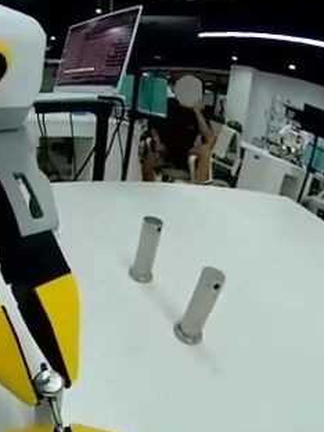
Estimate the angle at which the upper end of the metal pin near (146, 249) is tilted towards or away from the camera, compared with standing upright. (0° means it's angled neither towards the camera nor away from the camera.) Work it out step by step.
Ends: upper (154, 217); lower (138, 281)
Axis, lower to upper (right, down, forward): (0.24, -0.92, -0.32)
Up: (0.23, -0.91, -0.35)
Result: 2° away.
